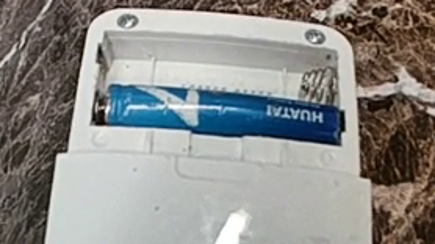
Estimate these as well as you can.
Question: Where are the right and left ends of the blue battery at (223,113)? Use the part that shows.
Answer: (341,128) and (104,106)

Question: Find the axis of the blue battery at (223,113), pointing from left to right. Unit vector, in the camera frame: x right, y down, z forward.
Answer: (1.00, 0.09, 0.02)

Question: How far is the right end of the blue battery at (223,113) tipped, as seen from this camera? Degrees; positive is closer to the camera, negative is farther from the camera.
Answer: -2

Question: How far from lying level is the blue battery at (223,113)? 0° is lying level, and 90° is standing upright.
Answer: 29°

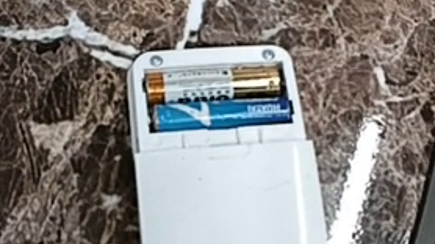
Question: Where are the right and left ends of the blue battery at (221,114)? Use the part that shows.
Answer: (291,110) and (152,119)

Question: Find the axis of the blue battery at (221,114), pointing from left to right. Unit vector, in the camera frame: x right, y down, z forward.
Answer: (0.99, -0.07, 0.15)

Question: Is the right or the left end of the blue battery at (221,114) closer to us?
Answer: left

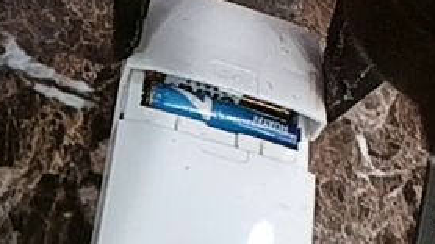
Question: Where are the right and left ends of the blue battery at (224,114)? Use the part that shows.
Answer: (299,140) and (147,93)

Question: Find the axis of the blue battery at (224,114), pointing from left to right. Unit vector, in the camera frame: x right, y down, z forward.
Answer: (0.93, 0.26, 0.25)

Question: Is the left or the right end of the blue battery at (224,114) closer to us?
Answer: left

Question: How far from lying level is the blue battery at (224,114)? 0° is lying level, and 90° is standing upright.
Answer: 1°

